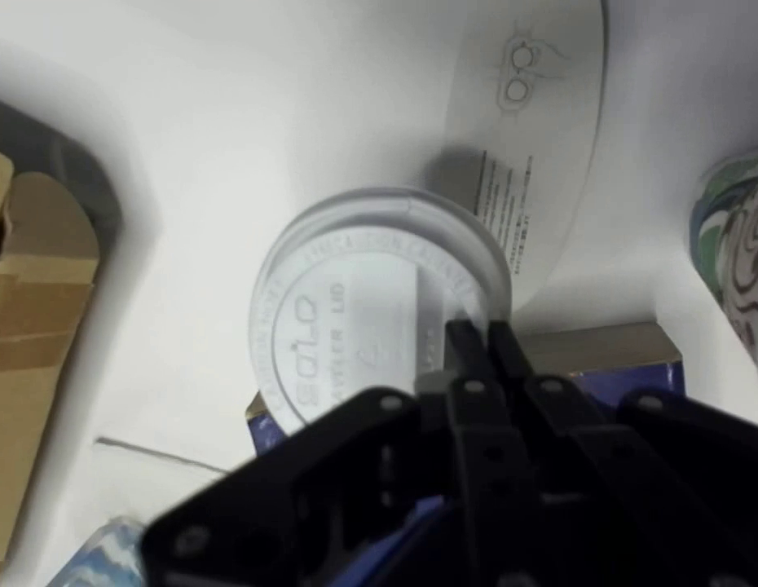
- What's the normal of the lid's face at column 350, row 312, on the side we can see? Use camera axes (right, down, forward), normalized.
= (-0.15, 0.28, -0.95)
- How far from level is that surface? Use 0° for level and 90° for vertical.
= 1 degree
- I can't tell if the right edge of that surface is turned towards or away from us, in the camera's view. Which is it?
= towards
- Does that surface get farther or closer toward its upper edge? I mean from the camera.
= closer
